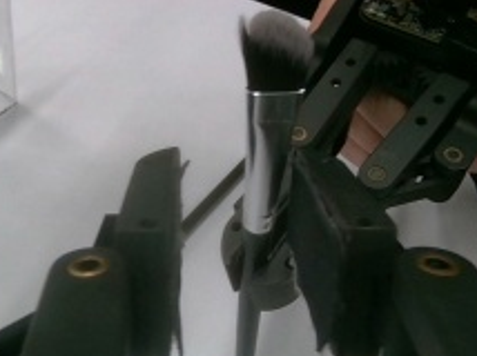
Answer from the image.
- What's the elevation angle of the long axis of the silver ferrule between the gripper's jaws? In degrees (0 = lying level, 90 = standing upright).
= 77°
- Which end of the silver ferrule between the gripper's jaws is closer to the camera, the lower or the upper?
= the upper end
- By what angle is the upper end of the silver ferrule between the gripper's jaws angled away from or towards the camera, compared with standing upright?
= towards the camera by 2°
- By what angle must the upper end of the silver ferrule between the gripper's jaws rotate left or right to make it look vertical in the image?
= turn it left by 7°
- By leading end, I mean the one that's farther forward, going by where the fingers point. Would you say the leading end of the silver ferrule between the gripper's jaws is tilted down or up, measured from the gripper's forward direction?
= down
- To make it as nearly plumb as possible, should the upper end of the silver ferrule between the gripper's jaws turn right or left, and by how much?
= turn it right by 12°
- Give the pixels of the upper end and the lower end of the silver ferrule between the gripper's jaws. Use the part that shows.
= (277, 87) and (260, 233)
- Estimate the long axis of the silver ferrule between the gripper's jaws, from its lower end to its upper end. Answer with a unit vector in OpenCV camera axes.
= (0.04, -0.71, -0.71)
